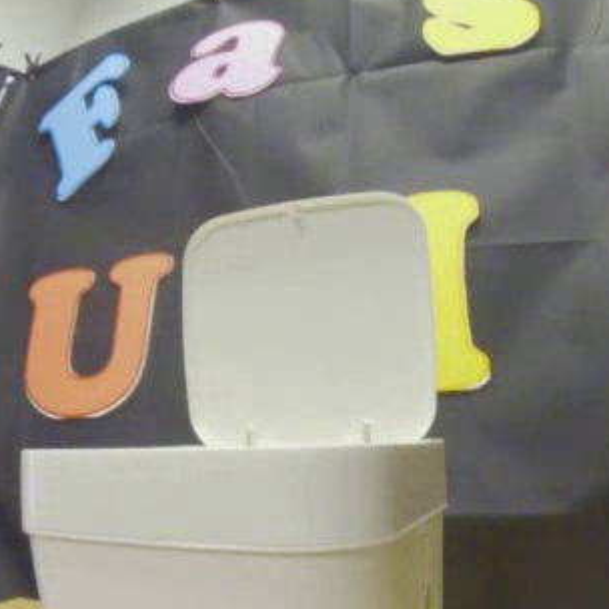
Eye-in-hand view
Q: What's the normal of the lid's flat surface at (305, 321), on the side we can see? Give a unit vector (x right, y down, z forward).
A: (-0.36, -0.13, -0.92)
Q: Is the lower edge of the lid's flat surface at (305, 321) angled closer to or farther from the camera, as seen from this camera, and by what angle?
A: closer to the camera by 6°
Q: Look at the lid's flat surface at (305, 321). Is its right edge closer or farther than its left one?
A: closer
